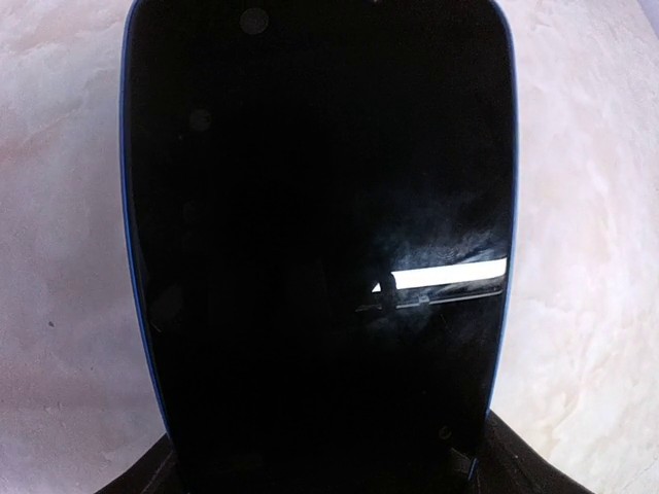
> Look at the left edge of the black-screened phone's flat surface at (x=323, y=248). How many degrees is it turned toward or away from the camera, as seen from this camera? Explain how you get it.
Normal (right, down, forward): (0.11, 0.16, -0.98)
Result: 6 degrees toward the camera
